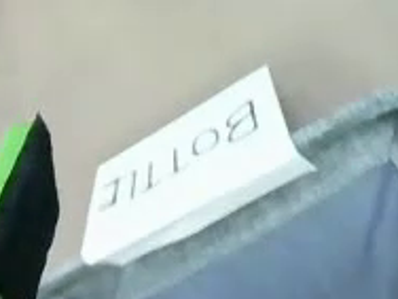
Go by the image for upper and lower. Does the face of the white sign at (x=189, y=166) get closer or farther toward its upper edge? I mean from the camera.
Farther
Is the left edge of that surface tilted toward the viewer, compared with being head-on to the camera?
No
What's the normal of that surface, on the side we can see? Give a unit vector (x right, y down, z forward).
x=-0.54, y=-0.70, z=-0.47
